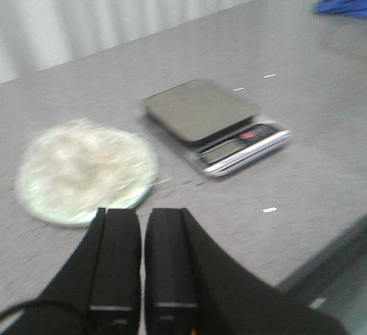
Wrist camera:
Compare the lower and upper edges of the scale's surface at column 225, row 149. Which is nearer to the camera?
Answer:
lower
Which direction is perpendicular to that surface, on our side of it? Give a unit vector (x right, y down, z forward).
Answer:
(0.06, -0.68, -0.73)
